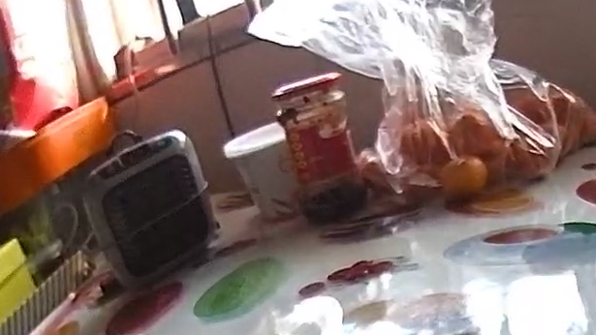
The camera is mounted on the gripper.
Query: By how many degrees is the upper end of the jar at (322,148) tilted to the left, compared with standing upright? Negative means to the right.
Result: -3
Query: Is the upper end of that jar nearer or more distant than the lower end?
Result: Nearer.
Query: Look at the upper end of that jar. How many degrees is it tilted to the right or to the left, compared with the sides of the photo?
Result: To the left by 12 deg.
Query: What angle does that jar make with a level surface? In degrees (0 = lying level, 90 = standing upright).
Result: 86 deg.
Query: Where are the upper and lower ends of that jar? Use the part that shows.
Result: (307,78) and (338,219)
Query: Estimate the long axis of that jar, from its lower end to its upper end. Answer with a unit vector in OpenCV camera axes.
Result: [-0.27, -0.94, -0.22]
